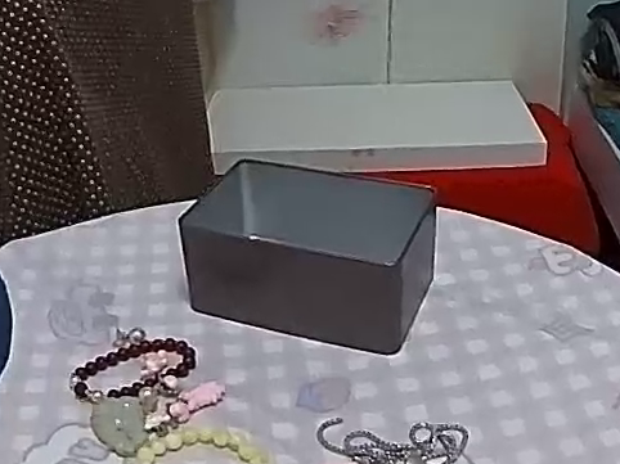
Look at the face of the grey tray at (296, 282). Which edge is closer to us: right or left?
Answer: the right edge
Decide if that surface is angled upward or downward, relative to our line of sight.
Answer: downward
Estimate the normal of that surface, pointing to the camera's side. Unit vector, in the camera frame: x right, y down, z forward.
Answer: (-0.37, 0.50, -0.78)
